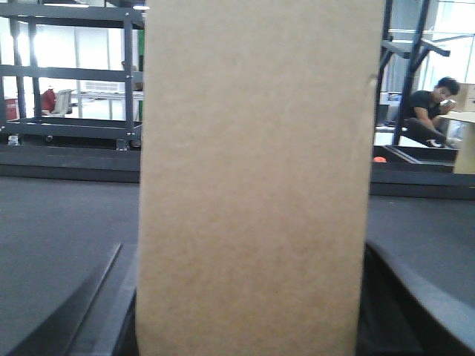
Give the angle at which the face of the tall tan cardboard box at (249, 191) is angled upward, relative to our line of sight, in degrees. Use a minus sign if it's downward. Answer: -9
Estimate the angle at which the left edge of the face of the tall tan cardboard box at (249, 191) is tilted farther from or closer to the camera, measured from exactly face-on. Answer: 4° closer
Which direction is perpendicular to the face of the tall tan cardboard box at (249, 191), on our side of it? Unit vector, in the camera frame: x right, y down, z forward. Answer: x=0.04, y=0.12, z=-0.99
